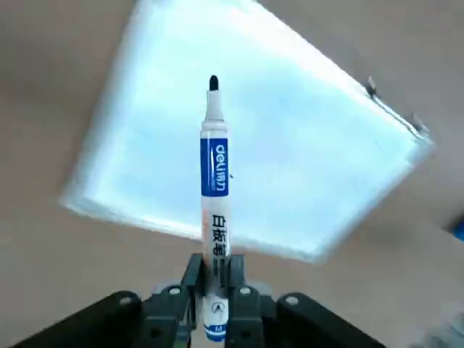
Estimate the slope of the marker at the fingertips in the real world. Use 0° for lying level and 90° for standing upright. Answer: 30 deg
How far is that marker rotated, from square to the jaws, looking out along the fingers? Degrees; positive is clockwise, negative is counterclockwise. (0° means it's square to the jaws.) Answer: 0
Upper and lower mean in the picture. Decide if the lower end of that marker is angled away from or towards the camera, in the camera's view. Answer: away from the camera
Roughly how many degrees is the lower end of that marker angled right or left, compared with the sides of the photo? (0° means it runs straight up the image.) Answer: 0 deg
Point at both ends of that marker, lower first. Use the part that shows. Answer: (x=216, y=341) and (x=215, y=75)
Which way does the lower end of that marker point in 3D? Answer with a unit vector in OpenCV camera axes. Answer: x=0.00, y=1.00, z=0.09
